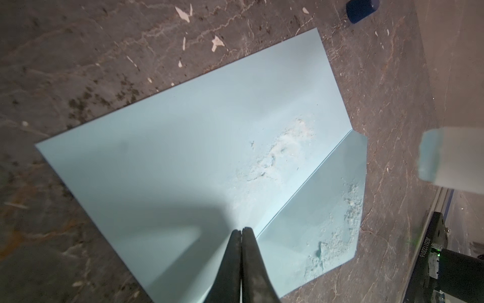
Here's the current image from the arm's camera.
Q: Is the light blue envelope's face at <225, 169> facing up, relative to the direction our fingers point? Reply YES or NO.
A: YES
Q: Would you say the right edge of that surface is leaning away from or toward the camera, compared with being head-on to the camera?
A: away
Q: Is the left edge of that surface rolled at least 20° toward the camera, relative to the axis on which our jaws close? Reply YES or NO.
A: YES
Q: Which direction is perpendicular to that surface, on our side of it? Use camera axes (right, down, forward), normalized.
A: (0.49, -0.03, -0.87)
